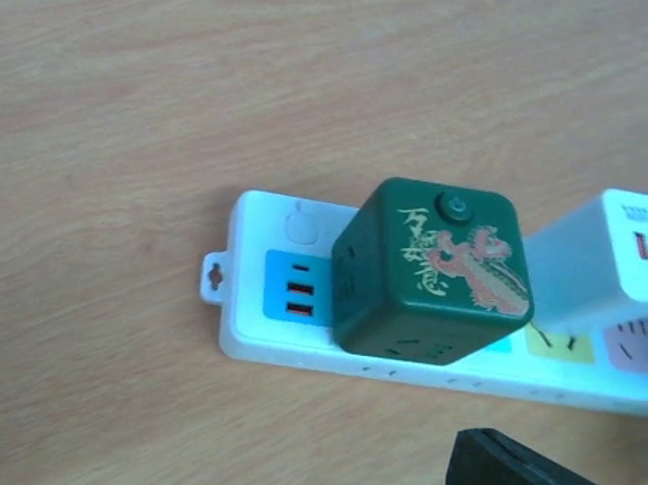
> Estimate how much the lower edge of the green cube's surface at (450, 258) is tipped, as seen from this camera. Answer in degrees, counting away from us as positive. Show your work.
Normal (right, down, forward): [0.32, -0.45, -0.83]
Result: -29
